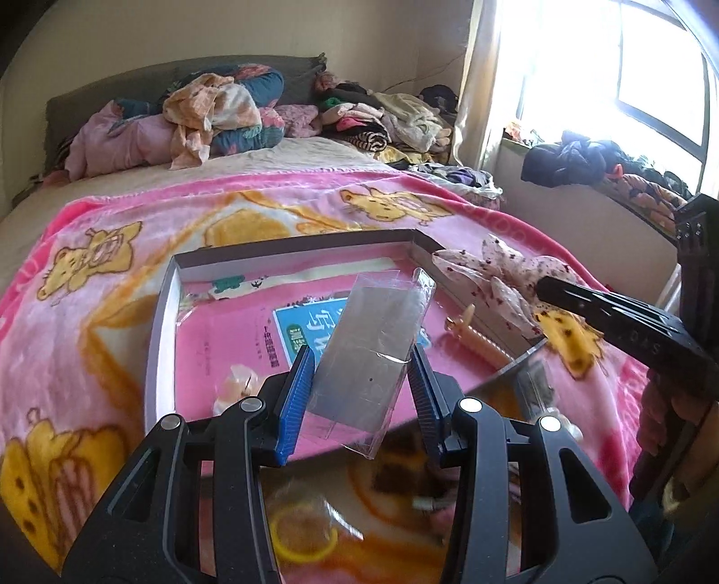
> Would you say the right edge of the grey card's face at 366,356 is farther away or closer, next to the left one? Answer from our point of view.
closer
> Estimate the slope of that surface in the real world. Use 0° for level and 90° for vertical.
24°
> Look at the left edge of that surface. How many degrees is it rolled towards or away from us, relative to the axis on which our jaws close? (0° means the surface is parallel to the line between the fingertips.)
12° away from us
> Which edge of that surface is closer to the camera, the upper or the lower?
the lower edge
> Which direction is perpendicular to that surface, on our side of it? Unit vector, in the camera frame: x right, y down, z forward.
x=-0.19, y=-0.60, z=-0.78
